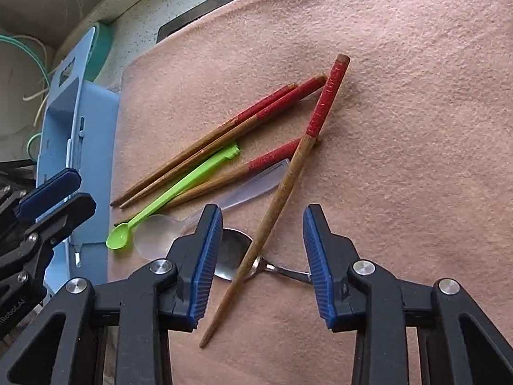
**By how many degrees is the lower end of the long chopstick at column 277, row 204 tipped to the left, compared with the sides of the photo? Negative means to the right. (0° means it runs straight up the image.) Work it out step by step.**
Ends: lower column 201, row 347; upper column 345, row 55
Result: 26

